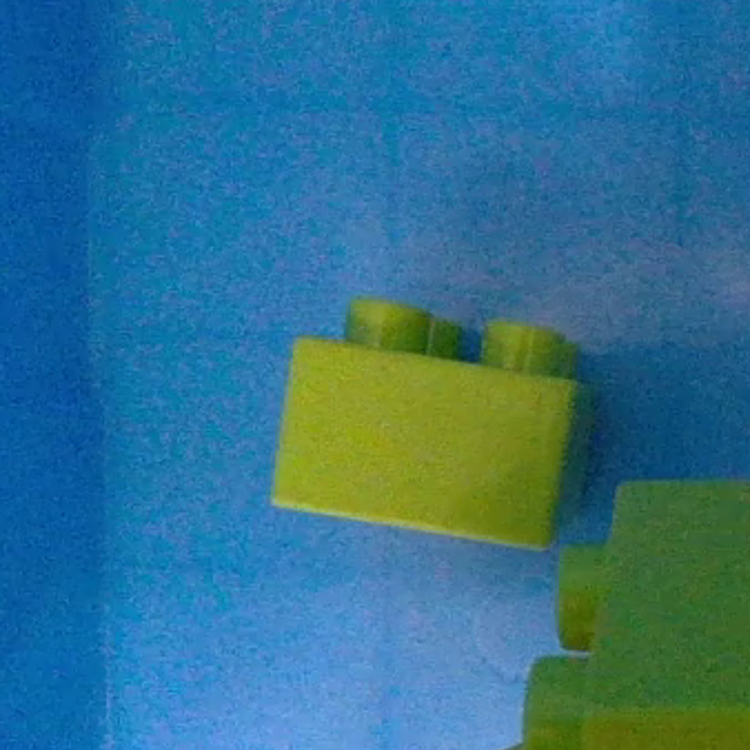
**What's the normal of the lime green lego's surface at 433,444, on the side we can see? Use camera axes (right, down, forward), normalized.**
(-0.25, 0.02, -0.97)

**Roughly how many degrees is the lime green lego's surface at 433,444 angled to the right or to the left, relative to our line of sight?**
left by 11°

